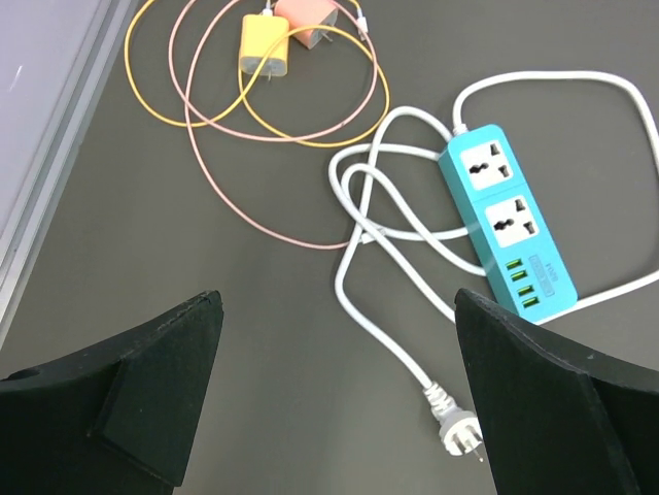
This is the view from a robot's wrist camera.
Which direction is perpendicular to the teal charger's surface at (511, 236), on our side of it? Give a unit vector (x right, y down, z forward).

[-0.06, -0.15, -0.99]

